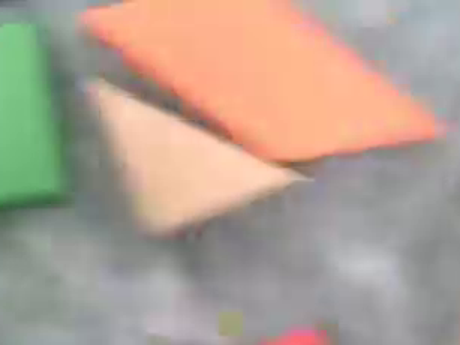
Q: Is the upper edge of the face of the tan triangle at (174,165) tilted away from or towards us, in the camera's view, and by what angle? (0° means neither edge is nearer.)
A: away by 8 deg
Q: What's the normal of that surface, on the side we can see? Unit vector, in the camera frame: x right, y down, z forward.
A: (0.11, -0.13, -0.98)
